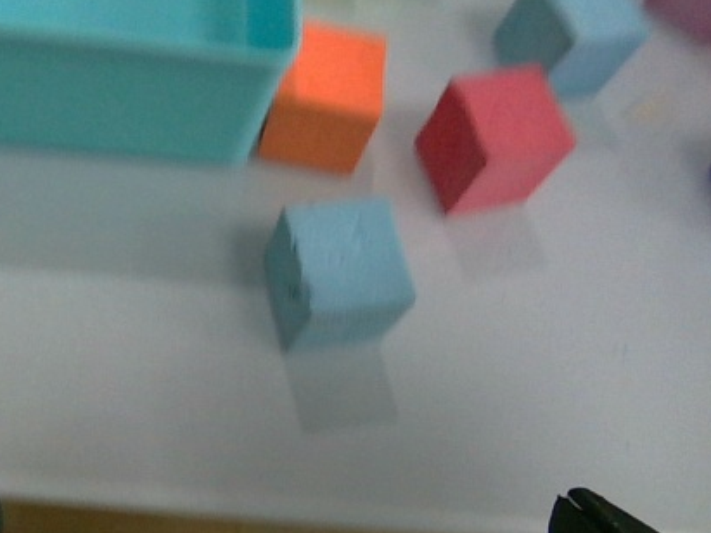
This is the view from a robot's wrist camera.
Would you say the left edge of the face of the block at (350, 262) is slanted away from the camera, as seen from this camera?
No
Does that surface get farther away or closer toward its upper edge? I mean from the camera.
Farther away
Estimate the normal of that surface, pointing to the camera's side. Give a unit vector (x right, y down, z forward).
[0.30, -0.48, -0.82]
